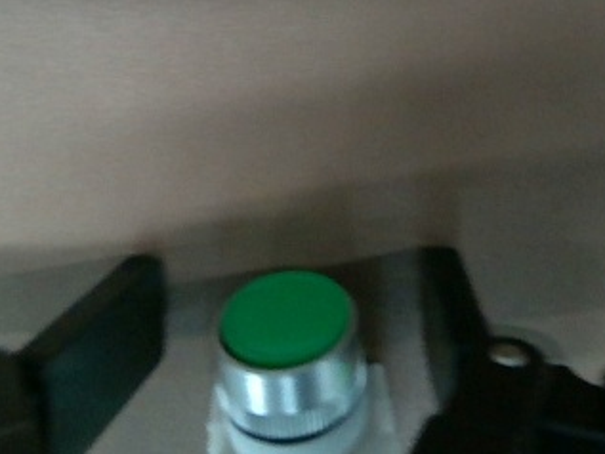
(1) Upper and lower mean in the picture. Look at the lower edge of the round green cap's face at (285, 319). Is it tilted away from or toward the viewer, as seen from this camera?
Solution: Toward
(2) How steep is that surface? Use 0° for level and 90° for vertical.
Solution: 67 degrees
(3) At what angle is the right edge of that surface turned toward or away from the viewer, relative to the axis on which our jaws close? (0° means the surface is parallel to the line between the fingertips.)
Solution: 3 degrees toward
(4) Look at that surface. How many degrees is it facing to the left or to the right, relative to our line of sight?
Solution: 7 degrees left
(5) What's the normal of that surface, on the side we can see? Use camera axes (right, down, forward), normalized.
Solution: (-0.09, -0.54, -0.84)
